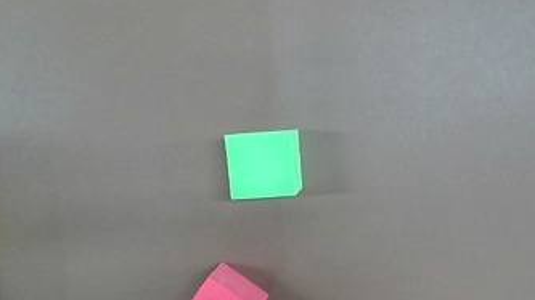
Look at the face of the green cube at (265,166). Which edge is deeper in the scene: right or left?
left
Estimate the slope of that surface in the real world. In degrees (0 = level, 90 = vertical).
1°
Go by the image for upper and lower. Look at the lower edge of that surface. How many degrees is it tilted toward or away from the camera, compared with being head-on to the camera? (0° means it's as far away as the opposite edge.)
away by 5°
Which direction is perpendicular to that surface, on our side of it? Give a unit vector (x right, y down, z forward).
x=-0.14, y=0.05, z=-0.99
